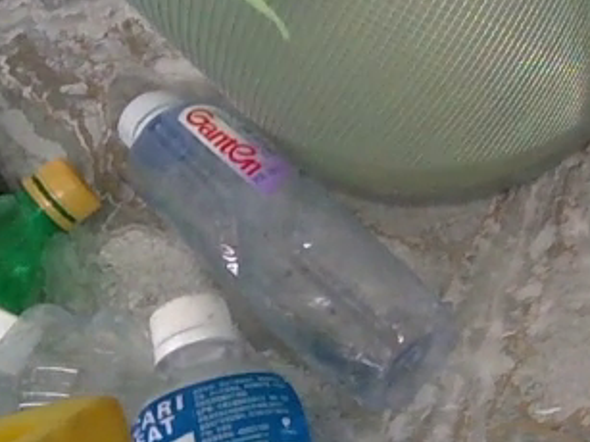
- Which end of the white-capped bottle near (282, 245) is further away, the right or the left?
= left
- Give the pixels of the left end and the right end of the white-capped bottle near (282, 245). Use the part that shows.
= (131, 102) and (426, 380)
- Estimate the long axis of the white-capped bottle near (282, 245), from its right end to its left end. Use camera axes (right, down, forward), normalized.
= x=-0.65, y=-0.61, z=0.45
